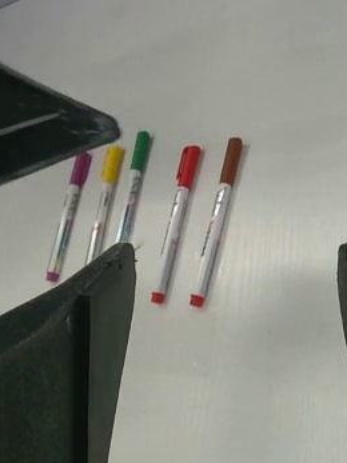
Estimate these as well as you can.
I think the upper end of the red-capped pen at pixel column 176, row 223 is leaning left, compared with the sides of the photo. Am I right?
no
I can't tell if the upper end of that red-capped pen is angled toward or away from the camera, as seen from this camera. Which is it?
away from the camera
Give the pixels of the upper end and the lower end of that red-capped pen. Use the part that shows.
column 192, row 145 and column 159, row 303
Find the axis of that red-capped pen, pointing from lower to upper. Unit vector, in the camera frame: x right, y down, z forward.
(0.19, -0.95, 0.26)
